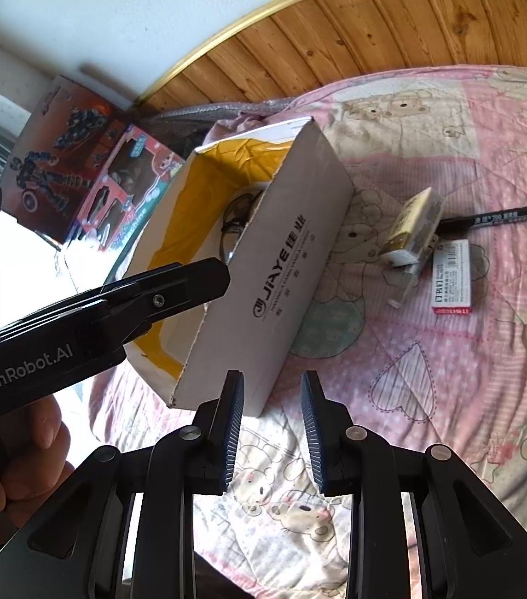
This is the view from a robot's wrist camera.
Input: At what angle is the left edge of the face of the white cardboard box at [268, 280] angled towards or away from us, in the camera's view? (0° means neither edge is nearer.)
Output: 47 degrees towards
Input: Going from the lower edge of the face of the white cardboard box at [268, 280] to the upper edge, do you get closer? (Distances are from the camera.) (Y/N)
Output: Y
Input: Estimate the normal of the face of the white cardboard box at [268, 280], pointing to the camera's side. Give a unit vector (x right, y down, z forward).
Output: (0.71, 0.21, -0.67)
